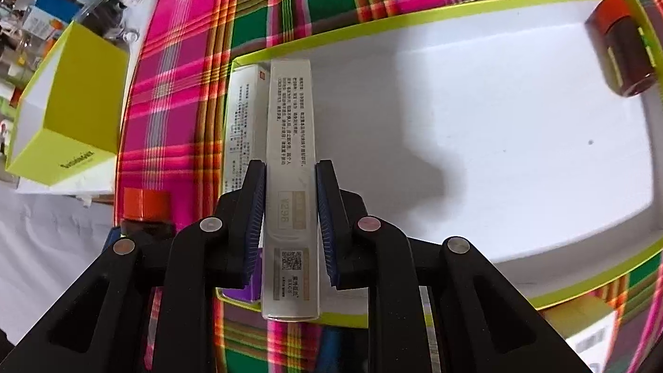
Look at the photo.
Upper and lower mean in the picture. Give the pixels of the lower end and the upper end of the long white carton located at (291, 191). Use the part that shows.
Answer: (292, 320) and (291, 60)
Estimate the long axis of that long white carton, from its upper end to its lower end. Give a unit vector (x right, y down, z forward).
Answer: (0.06, 0.97, -0.23)
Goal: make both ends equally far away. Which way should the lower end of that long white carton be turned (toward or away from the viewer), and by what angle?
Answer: Turn it away from the viewer by 16 deg.
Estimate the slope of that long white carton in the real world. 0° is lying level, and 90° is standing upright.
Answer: 7 deg.
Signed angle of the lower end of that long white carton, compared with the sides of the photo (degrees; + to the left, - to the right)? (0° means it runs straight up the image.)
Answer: 0
